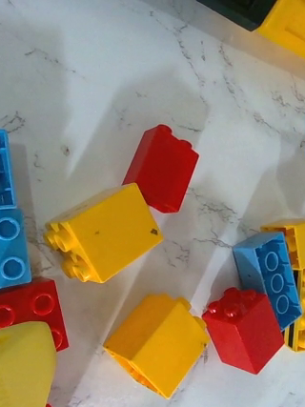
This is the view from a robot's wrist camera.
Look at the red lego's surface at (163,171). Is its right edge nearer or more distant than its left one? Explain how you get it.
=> Normal (right, down, forward): (0.51, -0.06, -0.86)
Result: more distant
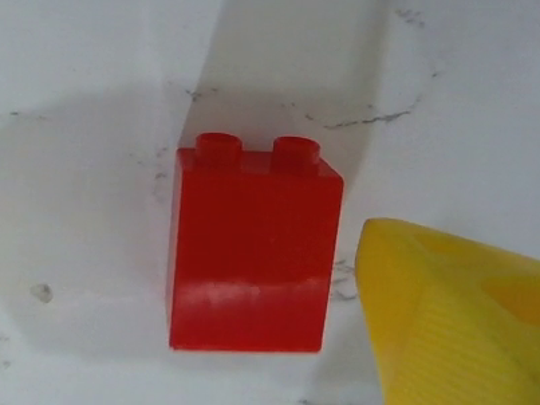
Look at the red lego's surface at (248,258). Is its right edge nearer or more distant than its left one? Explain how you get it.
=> Normal (right, down, forward): (0.21, 0.37, -0.91)
Result: more distant
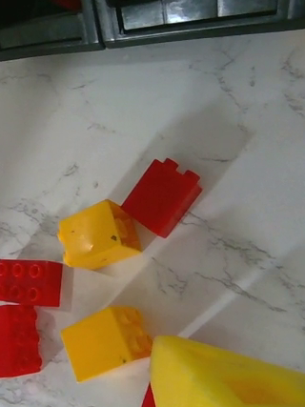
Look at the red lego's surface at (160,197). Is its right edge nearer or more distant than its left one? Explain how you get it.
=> Normal (right, down, forward): (-0.34, -0.22, -0.92)
Result: nearer
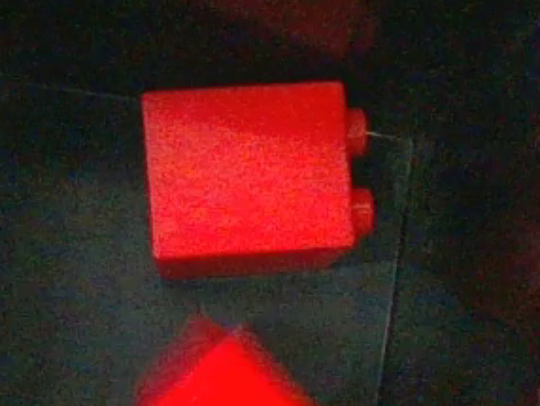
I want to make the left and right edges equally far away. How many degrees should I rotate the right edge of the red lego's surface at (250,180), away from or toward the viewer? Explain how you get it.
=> Normal (right, down, forward): (0.11, -0.20, -0.97)
Result: turn it toward the viewer by 5°
